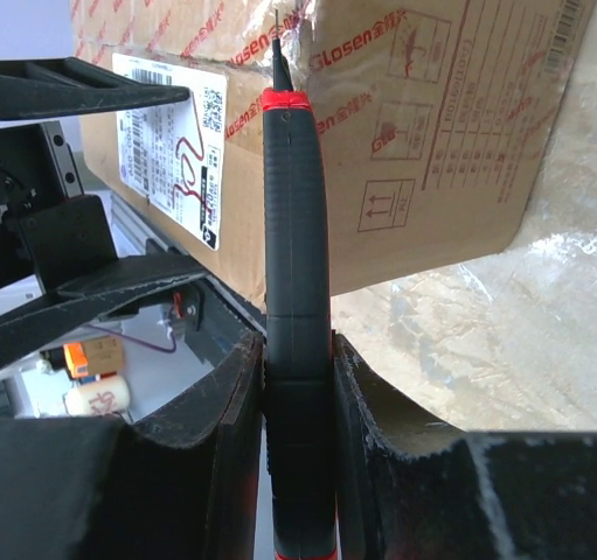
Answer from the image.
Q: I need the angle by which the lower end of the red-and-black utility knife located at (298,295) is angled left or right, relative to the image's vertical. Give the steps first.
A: Ends: lower (305,559); upper (292,35)
Result: 1° right
